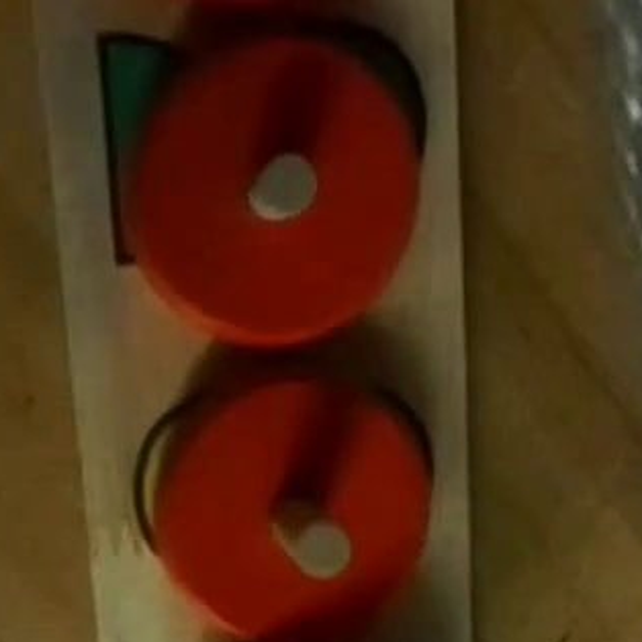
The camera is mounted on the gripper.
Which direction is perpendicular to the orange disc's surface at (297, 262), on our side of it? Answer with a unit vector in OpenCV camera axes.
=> (0.20, 0.07, -0.98)
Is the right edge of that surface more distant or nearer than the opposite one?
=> More distant
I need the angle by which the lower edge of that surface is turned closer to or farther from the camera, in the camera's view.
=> 2 deg farther
